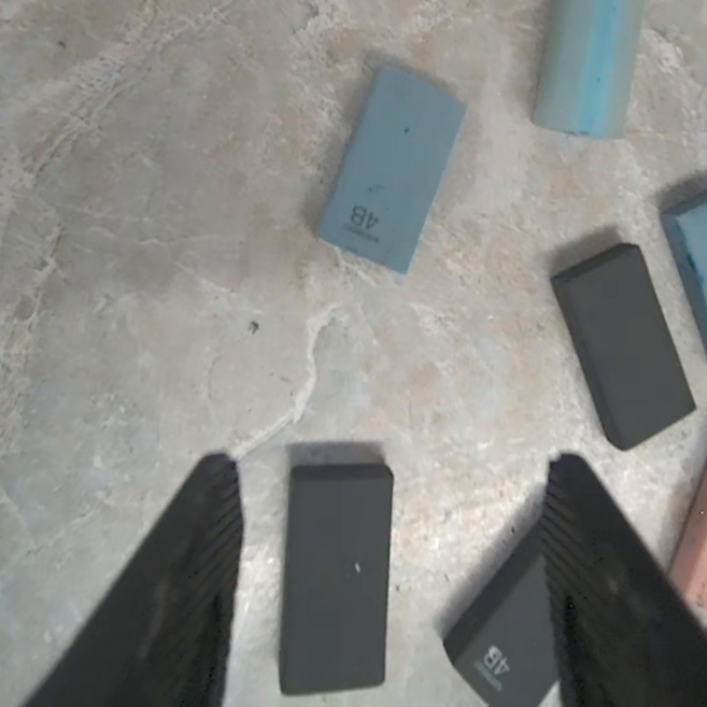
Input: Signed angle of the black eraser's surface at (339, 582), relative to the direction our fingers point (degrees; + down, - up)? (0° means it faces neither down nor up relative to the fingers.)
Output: -32
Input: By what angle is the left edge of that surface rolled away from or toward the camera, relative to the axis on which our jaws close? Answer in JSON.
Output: {"direction": "toward", "degrees": 13}
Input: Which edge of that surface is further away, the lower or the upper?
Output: lower
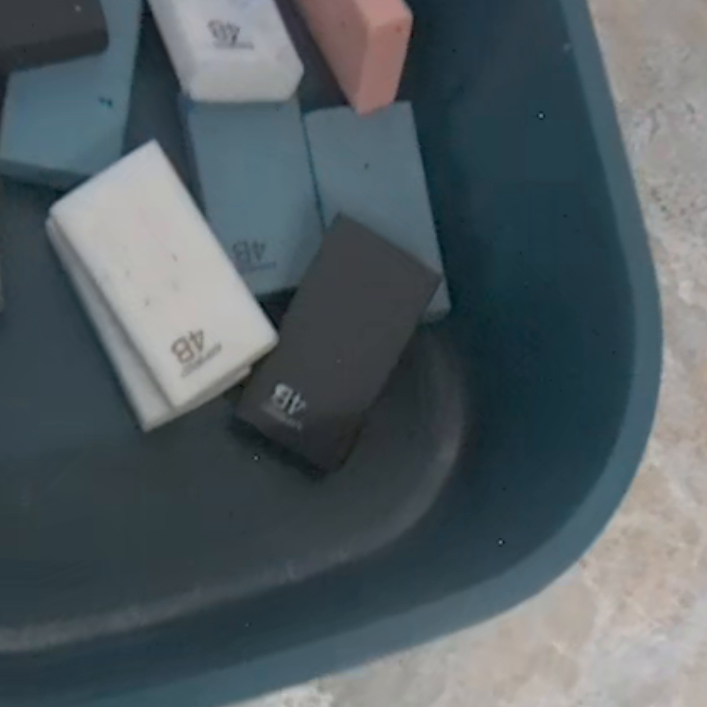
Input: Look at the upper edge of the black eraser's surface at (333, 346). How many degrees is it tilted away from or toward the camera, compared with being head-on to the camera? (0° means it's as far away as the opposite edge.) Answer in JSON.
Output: {"direction": "toward", "degrees": 3}
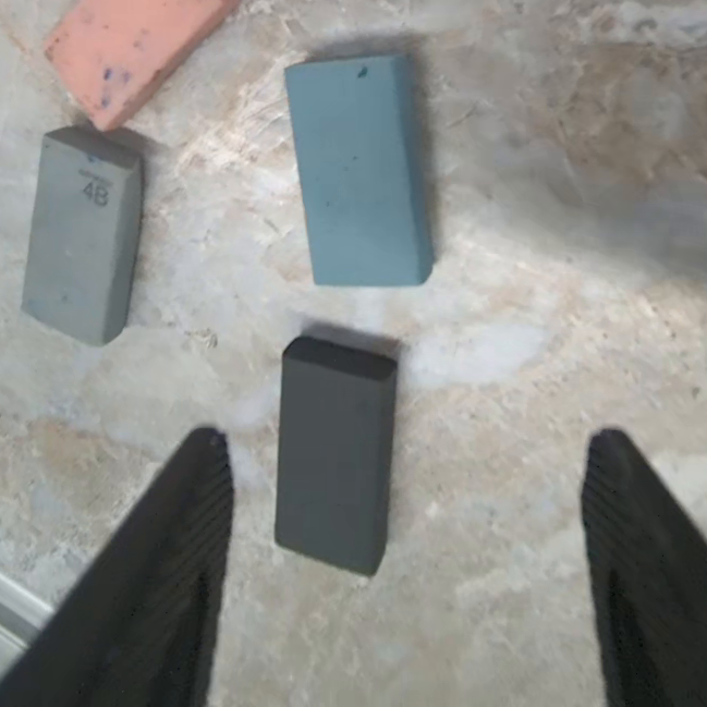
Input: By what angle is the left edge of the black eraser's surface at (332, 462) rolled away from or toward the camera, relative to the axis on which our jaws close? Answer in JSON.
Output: {"direction": "away", "degrees": 17}
